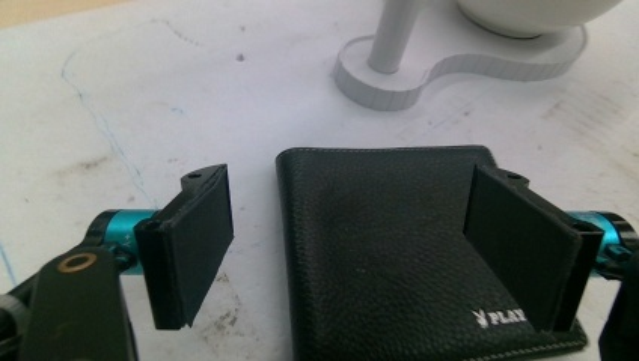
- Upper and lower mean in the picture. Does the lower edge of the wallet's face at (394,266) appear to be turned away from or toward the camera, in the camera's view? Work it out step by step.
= Normal (right, down, forward): x=0.13, y=-0.54, z=-0.83
Result: Toward.
